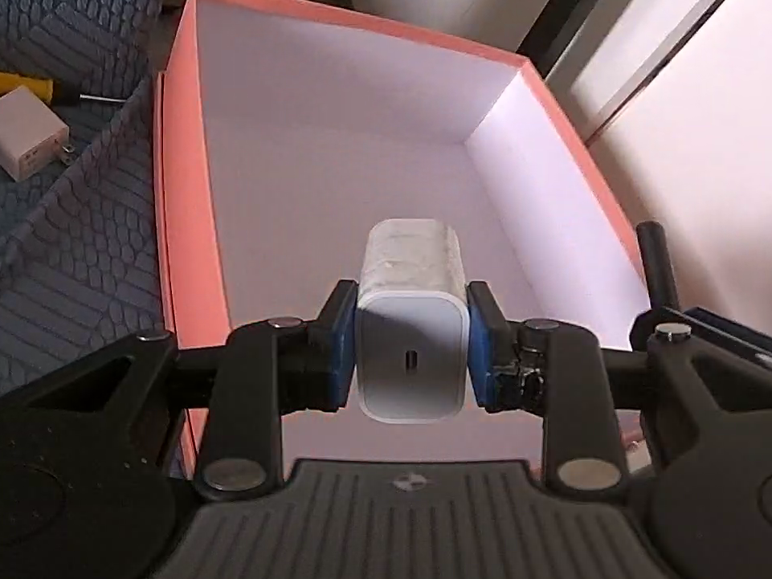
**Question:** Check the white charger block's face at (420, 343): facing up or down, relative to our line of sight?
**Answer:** Down

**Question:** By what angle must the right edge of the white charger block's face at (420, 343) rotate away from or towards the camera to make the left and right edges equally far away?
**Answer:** Turn it away from the camera by 1°

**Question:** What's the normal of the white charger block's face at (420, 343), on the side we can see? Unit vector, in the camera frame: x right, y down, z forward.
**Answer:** (-0.06, 0.45, -0.89)

